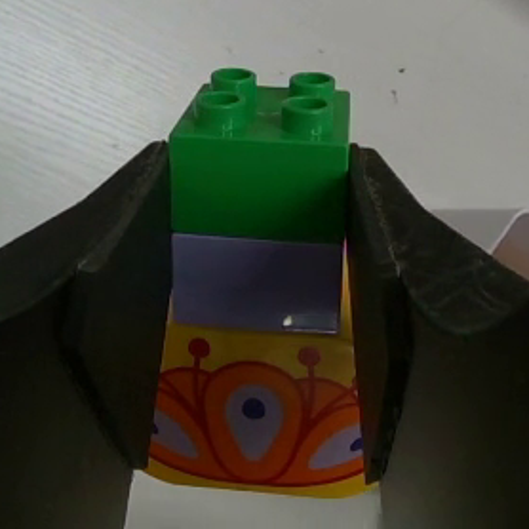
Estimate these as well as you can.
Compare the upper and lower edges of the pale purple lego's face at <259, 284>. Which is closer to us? upper
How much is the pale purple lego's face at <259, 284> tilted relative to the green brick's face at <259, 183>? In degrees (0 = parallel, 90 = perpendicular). 3 degrees
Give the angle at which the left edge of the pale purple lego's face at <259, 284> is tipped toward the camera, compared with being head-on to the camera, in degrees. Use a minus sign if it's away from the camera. -6
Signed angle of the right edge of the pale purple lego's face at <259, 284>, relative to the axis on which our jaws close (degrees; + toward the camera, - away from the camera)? 3
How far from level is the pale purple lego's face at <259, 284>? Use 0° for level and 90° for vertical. 38 degrees
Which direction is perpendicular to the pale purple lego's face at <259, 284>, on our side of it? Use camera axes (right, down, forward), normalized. (-0.09, 0.45, -0.89)
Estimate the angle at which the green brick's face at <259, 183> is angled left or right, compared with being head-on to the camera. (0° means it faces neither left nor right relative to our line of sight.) 7 degrees left
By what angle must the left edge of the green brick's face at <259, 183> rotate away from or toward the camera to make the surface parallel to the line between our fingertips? turn it 4 degrees toward the camera
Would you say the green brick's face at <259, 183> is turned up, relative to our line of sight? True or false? false
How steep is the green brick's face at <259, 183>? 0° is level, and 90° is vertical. 40 degrees
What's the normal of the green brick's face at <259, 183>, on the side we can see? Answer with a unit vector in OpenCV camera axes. (-0.10, 0.49, -0.86)
